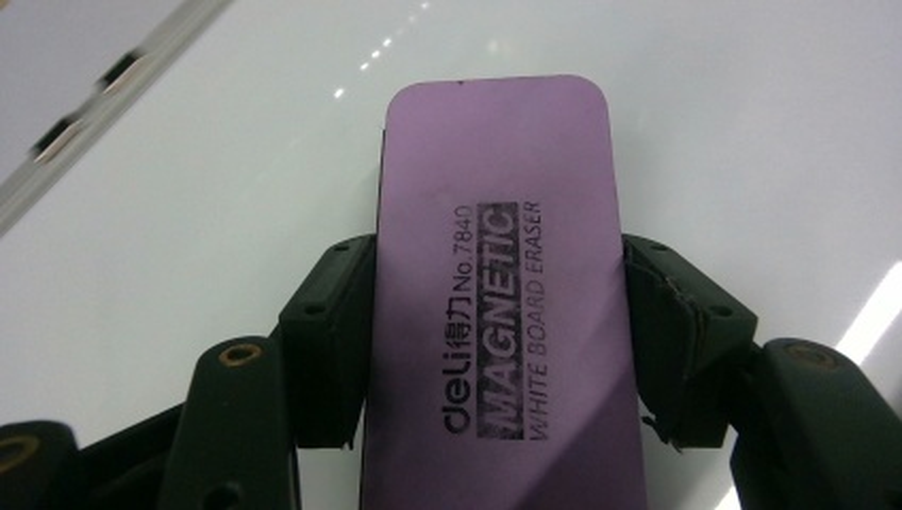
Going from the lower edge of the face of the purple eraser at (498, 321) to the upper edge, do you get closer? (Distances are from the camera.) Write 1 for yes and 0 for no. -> 0
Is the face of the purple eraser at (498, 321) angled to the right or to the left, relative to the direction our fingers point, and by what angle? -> Left by 5 degrees
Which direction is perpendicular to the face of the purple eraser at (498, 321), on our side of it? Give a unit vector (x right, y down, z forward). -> (-0.07, -0.31, -0.95)
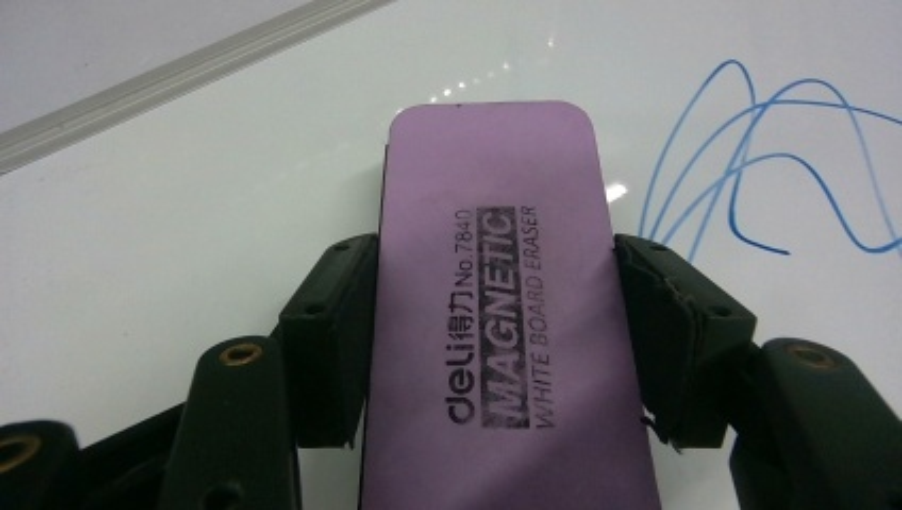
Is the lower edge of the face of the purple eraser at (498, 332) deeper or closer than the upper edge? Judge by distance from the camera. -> Closer
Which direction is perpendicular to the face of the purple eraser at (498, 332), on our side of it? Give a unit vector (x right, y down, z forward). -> (-0.02, -0.40, -0.91)
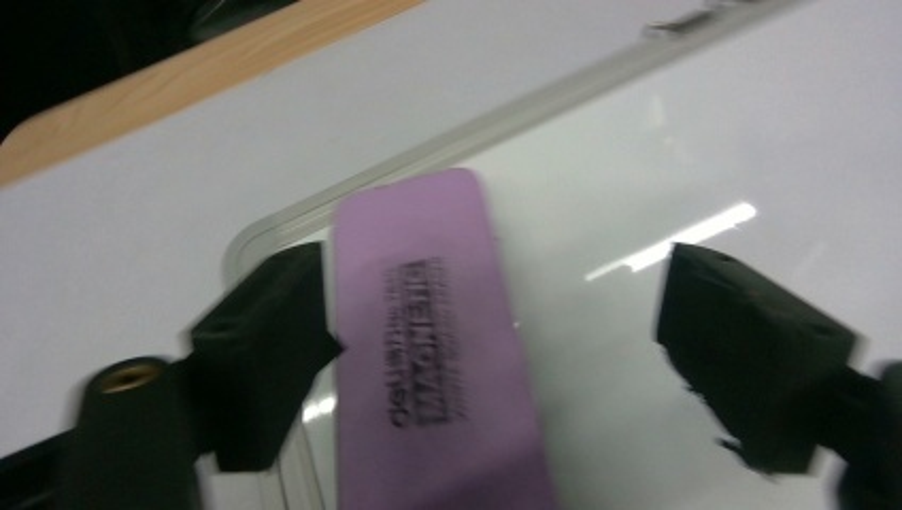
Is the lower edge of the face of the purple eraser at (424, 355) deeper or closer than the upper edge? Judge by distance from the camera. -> Closer
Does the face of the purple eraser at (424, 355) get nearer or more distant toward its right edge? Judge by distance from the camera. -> Nearer
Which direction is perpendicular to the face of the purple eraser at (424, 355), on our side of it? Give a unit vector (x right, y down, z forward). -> (-0.16, -0.50, -0.85)
